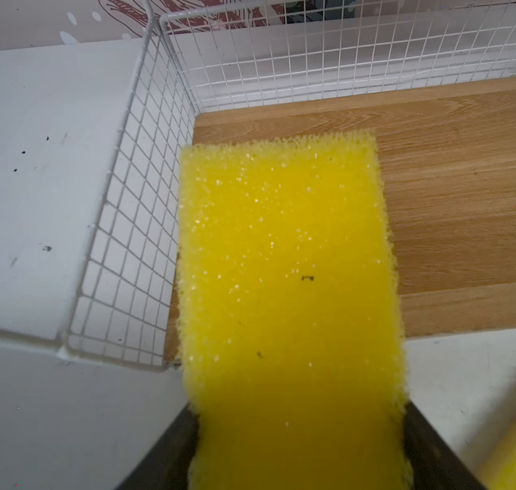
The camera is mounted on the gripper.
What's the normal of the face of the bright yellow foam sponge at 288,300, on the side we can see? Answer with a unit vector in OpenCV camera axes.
[-0.10, -0.19, -0.98]
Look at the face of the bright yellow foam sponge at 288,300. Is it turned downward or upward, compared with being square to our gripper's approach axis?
Up.
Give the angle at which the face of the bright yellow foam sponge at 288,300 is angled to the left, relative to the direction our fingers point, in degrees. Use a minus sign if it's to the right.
-2
